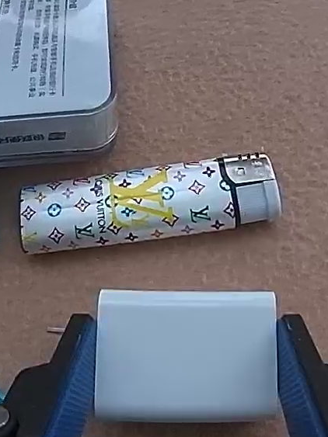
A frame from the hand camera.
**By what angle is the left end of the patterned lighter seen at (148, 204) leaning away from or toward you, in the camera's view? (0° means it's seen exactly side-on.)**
4 deg away from me

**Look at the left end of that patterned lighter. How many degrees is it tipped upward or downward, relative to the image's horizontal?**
9 deg downward

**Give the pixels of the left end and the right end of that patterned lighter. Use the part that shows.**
(19, 224) and (278, 184)

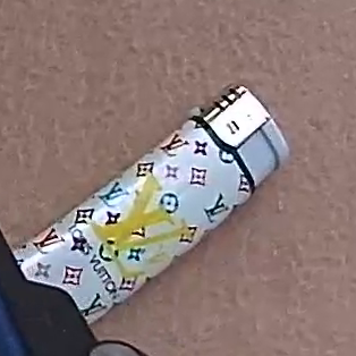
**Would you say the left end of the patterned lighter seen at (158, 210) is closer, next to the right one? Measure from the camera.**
yep

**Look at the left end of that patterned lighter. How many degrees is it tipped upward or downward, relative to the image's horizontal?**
39 deg downward

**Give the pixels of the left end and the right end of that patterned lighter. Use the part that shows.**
(39, 298) and (270, 114)

